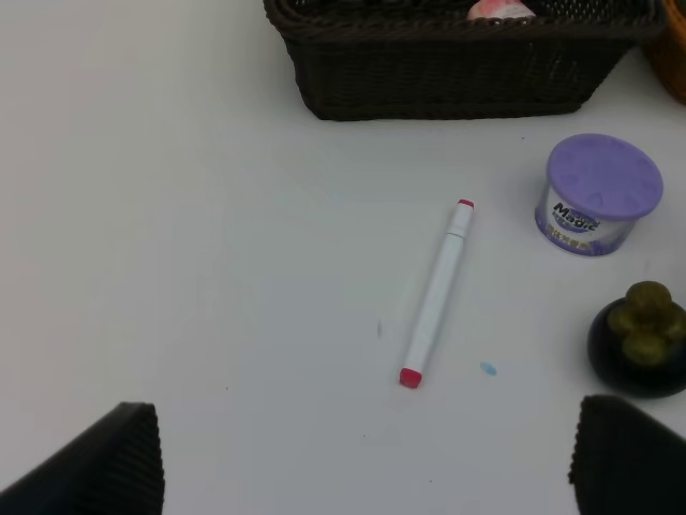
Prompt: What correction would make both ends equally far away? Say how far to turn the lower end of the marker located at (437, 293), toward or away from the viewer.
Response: Turn it away from the viewer by 35 deg

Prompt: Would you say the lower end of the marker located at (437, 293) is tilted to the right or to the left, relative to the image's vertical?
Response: Left

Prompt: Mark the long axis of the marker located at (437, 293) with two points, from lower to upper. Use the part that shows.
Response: (408, 387) and (466, 200)

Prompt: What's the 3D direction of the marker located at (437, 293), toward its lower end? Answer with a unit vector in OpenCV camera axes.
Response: [-0.33, 0.76, -0.56]

